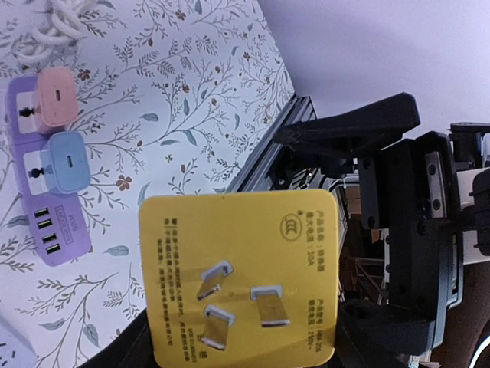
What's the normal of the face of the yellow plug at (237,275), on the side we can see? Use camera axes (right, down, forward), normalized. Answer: x=0.04, y=-0.06, z=-1.00
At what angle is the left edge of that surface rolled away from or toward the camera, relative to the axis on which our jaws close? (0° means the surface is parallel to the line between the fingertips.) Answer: toward the camera by 2°
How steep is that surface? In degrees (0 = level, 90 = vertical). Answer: 52°
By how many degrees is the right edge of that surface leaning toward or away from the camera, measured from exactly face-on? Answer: away from the camera by 1°
